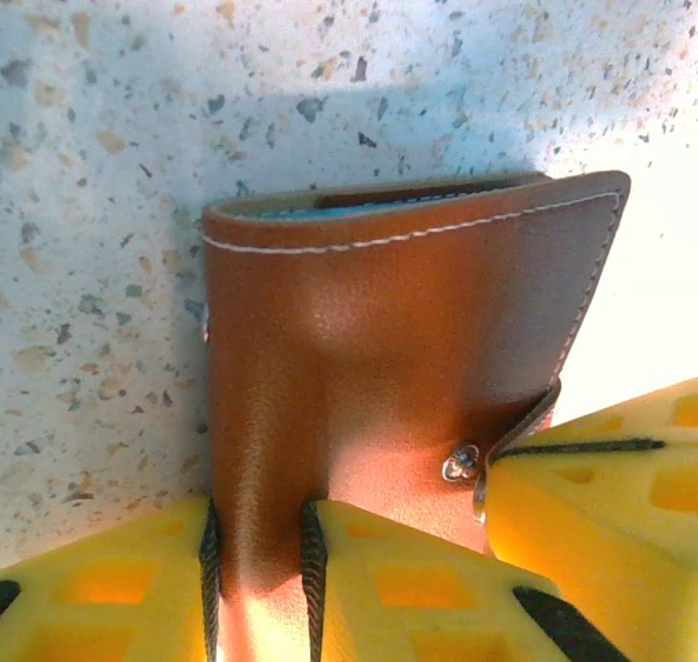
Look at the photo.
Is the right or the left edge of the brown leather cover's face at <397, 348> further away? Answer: Right.
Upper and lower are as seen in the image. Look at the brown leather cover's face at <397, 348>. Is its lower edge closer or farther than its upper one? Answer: Farther.
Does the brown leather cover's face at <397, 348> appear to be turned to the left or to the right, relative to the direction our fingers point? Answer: Right.
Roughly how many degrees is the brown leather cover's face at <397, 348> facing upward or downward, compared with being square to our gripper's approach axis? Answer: Down by 3 degrees.
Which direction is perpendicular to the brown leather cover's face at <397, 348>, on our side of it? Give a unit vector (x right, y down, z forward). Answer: (0.59, 0.44, -0.67)
